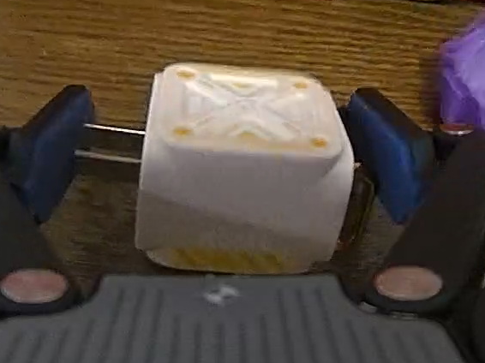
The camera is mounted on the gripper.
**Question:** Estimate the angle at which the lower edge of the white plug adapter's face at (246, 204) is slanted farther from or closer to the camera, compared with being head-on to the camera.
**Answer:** 36 degrees farther from the camera.

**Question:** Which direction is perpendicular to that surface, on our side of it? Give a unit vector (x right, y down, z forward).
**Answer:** [-0.02, 0.56, -0.82]

